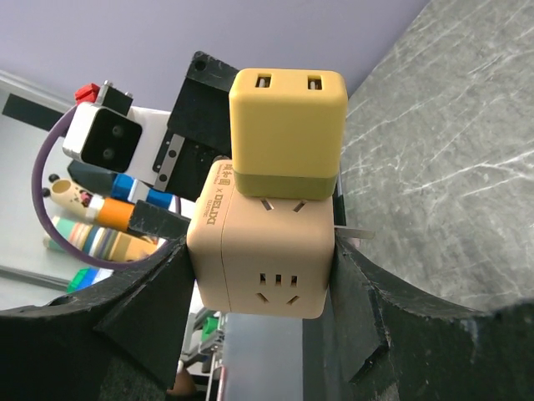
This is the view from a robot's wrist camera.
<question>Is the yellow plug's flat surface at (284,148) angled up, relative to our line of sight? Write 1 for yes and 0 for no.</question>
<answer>0</answer>
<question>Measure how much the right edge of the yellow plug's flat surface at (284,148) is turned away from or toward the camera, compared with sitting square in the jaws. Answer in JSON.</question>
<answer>{"direction": "toward", "degrees": 3}</answer>
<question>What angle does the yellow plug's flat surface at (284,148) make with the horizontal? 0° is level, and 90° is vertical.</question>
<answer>86°</answer>
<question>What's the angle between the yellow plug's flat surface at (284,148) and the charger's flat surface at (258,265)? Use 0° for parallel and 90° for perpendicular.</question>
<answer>2°</answer>
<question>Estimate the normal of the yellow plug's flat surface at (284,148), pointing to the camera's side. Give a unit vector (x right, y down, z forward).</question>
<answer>[-0.08, 0.68, -0.73]</answer>
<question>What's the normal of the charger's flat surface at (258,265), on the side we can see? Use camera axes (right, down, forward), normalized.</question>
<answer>[-0.10, 0.65, -0.76]</answer>
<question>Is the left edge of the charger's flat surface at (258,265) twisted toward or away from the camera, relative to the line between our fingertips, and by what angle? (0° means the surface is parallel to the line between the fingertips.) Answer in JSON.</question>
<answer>{"direction": "away", "degrees": 5}</answer>
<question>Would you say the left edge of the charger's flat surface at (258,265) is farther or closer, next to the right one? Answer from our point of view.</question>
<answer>farther</answer>
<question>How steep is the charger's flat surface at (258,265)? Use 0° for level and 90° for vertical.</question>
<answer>84°</answer>
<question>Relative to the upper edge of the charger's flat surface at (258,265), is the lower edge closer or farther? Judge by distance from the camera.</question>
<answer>farther</answer>
